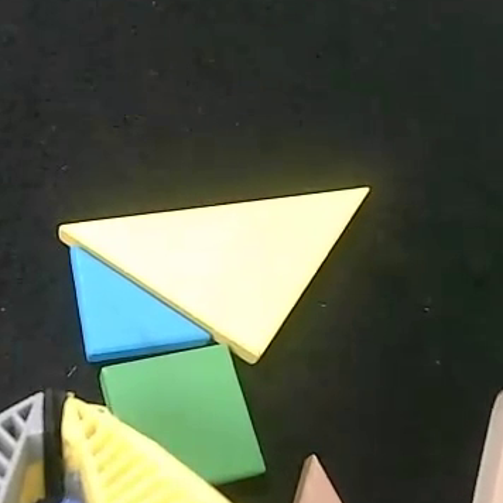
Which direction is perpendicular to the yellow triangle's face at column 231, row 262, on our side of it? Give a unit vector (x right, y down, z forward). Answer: (0.26, -0.47, -0.84)
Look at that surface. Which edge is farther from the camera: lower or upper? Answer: The upper edge
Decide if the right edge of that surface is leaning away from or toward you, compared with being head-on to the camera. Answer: Away from me
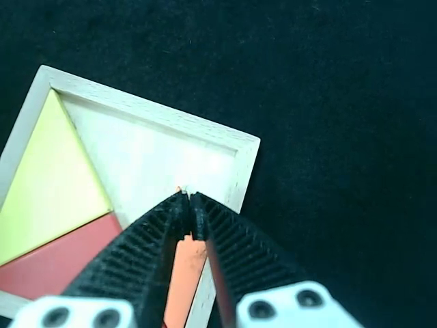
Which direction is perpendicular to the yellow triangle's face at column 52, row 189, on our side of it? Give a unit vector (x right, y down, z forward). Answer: (0.11, -0.14, -0.98)
